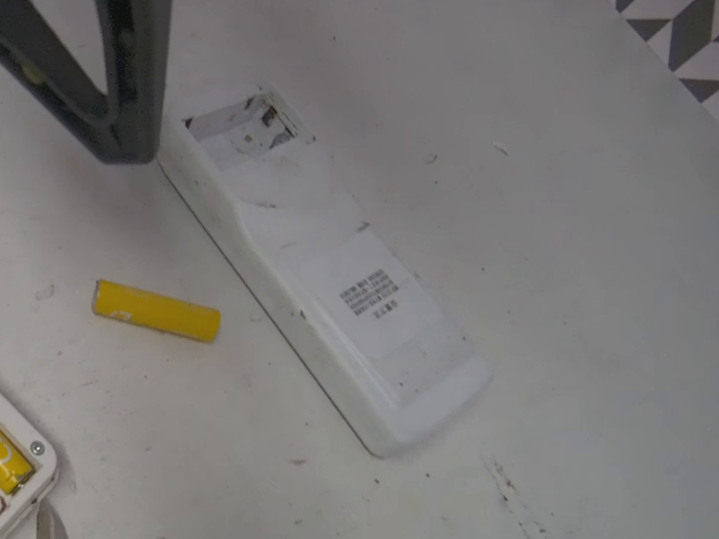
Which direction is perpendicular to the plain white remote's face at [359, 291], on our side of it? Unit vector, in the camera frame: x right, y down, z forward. (0.59, -0.57, -0.57)
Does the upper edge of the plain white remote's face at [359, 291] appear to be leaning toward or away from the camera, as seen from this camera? Away from the camera
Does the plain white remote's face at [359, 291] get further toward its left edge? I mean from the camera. No
